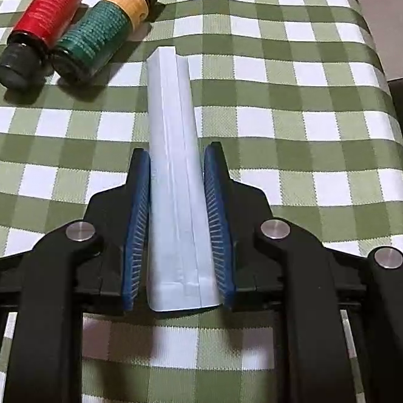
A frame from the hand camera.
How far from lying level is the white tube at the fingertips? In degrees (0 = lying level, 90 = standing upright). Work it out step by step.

Ends: upper 168,46; lower 186,311
Axis, lower to upper (right, down, forward): x=-0.09, y=-0.94, z=0.33
Up: x=-0.02, y=-0.36, z=-0.93
Result: 2 degrees.

